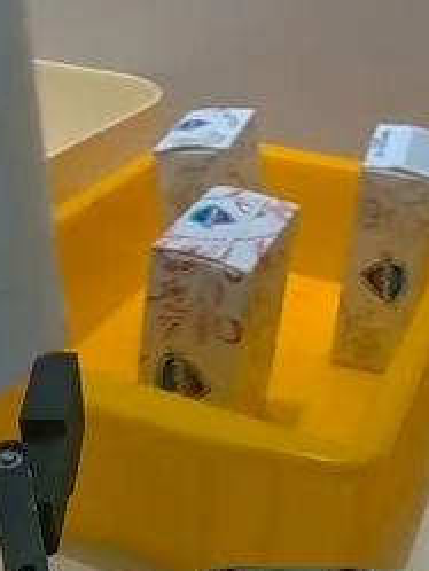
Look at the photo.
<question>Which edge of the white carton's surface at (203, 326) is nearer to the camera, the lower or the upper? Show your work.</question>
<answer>Normal (right, down, forward): x=-0.35, y=0.43, z=-0.84
Result: upper</answer>
